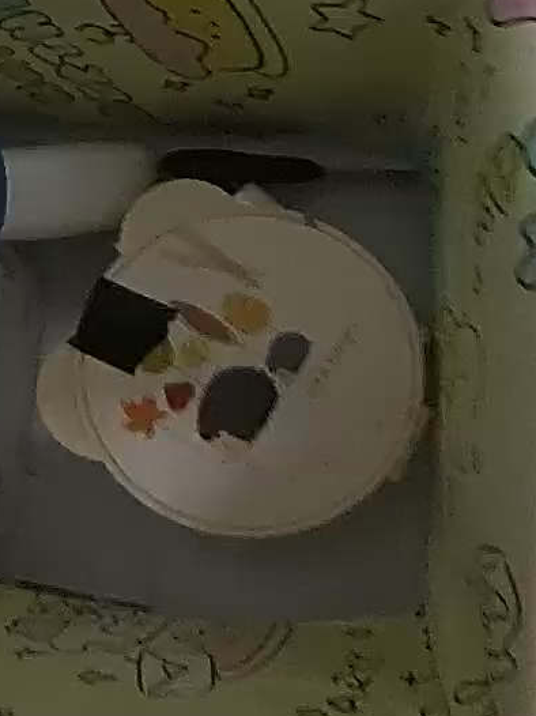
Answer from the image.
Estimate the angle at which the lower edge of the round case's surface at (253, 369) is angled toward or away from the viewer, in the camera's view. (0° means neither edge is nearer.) 0 deg
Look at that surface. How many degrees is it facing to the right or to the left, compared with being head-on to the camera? to the left by 6 deg
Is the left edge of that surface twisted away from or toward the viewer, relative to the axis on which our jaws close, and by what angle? away from the viewer by 3 deg
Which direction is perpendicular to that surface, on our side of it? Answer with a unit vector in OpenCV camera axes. [-0.08, -0.01, -1.00]
